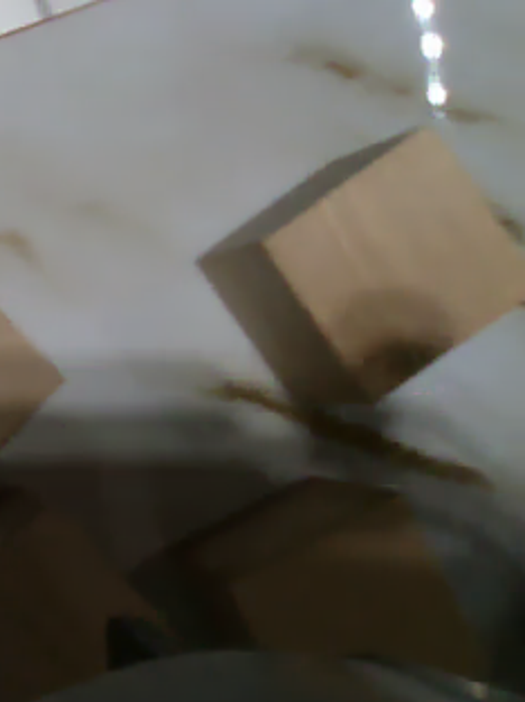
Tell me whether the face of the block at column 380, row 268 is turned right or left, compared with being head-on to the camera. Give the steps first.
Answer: Normal (right, down, forward): x=0.38, y=0.00, z=-0.92
Result: right
